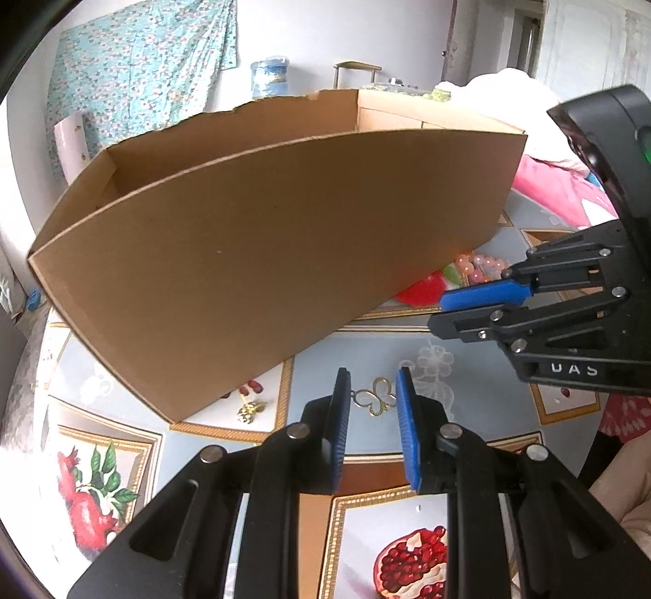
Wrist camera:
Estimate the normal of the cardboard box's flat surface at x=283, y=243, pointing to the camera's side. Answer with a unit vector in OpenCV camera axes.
x=0.57, y=0.61, z=-0.55
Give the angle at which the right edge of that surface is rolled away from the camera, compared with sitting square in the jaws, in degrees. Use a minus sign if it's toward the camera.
40
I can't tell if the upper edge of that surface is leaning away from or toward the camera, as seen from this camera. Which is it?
Toward.
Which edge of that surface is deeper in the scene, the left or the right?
Right.
